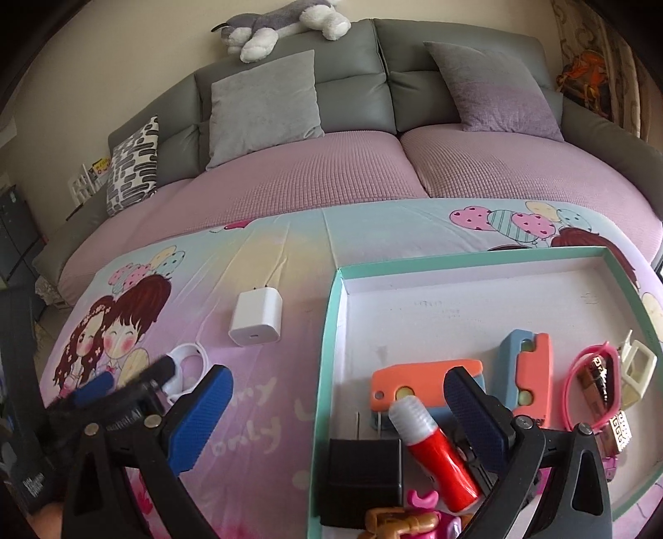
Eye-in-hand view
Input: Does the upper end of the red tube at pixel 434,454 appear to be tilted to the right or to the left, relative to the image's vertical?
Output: Left
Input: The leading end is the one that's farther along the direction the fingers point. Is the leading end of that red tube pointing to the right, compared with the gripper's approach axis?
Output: Nope
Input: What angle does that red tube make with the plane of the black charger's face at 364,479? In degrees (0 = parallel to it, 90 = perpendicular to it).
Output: 13 degrees
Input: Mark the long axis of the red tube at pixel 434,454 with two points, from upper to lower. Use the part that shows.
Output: 397,399 and 471,507
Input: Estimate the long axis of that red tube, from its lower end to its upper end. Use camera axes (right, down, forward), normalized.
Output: x=-0.48, y=-0.66, z=0.58
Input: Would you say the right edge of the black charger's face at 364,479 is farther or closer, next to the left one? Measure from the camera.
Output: Closer
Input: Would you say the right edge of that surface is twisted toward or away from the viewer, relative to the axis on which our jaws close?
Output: Toward
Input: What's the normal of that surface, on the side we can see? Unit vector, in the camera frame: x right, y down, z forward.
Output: x=-0.29, y=-0.70, z=-0.65
